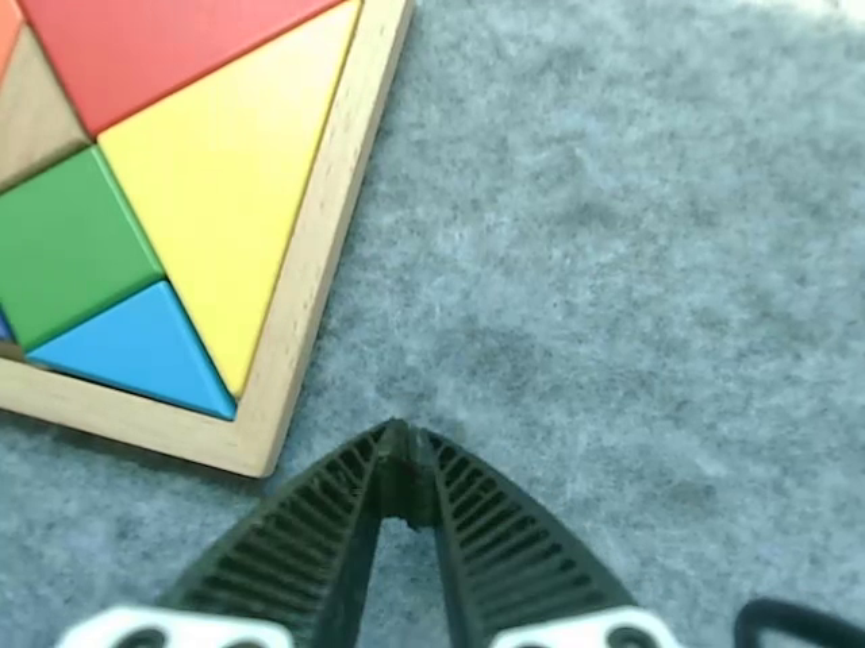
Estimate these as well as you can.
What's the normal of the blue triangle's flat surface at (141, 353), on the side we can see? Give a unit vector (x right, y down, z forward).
[-0.03, -0.11, -0.99]
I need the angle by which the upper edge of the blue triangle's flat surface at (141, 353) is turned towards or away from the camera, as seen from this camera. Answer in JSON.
{"direction": "away", "degrees": 4}
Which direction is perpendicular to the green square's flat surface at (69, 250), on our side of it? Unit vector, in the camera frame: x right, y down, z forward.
[-0.03, -0.13, -0.99]
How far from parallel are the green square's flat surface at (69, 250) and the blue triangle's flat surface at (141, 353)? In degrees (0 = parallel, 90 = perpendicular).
2°
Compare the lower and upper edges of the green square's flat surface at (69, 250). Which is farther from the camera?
upper
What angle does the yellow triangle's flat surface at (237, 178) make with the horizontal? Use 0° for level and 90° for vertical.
1°
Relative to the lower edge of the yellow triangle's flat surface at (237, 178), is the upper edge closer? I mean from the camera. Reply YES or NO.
NO
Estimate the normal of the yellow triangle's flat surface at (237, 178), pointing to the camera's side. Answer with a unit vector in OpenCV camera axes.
[-0.01, -0.14, -0.99]
